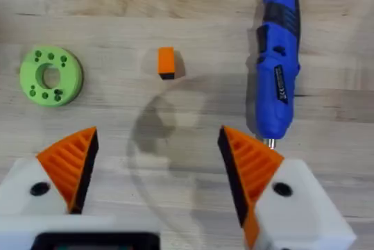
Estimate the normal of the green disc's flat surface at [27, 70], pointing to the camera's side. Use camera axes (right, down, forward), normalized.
(0.05, 0.09, -0.99)

